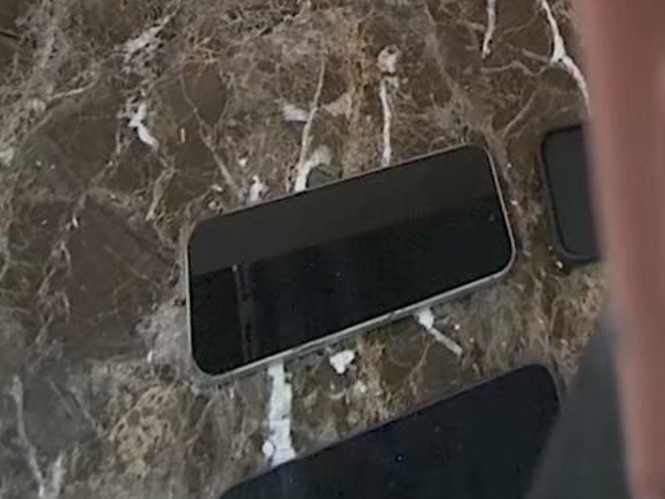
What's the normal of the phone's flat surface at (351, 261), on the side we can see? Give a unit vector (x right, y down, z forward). x=0.01, y=-0.40, z=-0.92
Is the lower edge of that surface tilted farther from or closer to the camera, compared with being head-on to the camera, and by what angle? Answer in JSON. {"direction": "closer", "degrees": 23}
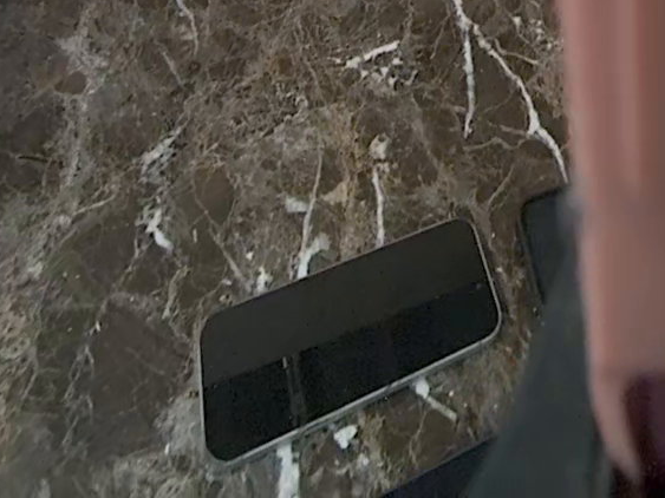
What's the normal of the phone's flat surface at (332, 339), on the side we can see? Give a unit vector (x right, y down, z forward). x=-0.08, y=-0.47, z=-0.88
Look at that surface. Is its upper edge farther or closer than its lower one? farther
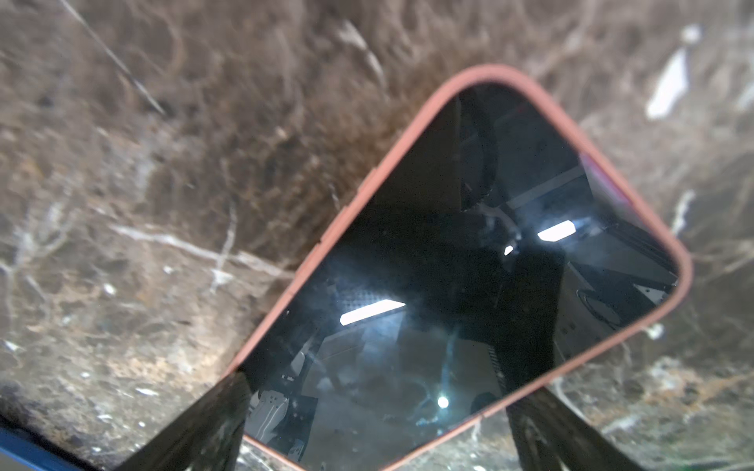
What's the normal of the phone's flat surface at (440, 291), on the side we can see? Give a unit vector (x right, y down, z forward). x=-0.10, y=0.43, z=-0.90
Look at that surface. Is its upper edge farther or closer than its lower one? closer
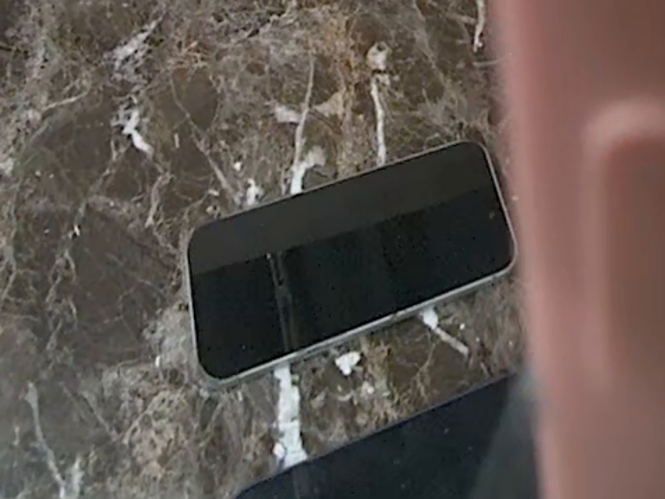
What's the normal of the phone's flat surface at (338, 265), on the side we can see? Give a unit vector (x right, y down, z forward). x=-0.03, y=-0.39, z=-0.92
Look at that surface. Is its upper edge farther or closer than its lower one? farther
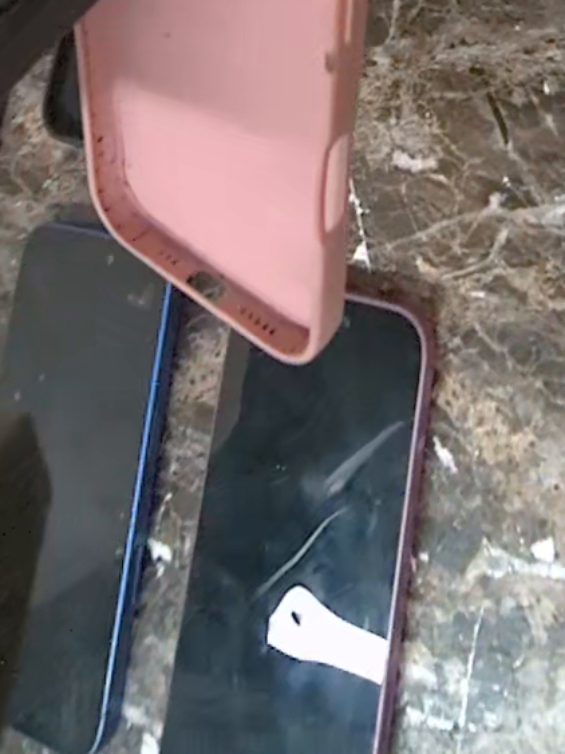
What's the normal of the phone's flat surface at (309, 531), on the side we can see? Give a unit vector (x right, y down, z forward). x=-0.52, y=0.13, z=-0.84
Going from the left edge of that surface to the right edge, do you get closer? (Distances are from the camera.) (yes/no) yes
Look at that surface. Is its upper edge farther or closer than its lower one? closer
